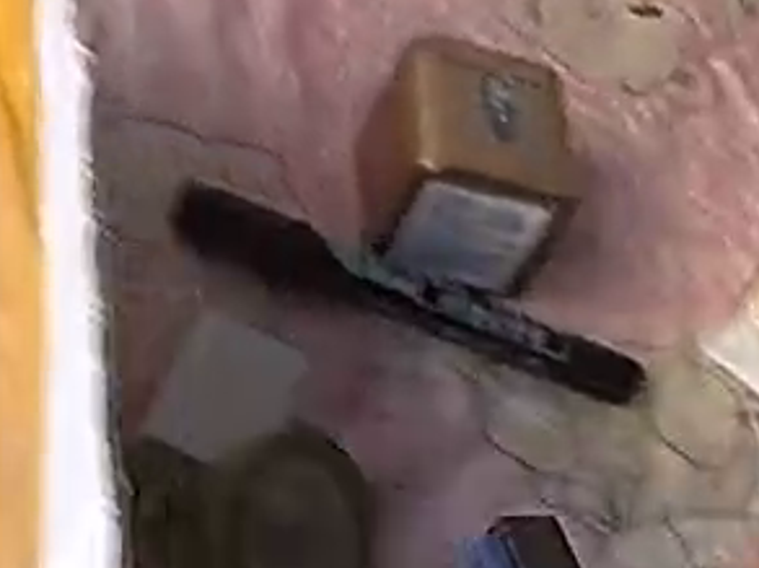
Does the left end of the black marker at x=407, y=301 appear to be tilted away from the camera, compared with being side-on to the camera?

No

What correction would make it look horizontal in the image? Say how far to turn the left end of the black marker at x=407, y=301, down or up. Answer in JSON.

{"turn": "down", "degrees": 21}

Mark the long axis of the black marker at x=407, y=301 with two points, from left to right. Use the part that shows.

x=168, y=211 and x=645, y=390

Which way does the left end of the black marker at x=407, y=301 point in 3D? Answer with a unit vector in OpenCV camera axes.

[-0.92, -0.35, -0.20]

